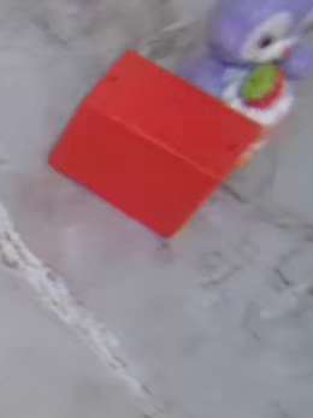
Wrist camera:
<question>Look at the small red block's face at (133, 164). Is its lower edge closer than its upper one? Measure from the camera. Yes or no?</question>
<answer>No.</answer>
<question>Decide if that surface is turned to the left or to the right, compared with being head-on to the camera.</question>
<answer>Left.</answer>
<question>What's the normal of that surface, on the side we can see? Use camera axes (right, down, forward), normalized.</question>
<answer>x=-0.42, y=0.52, z=-0.74</answer>
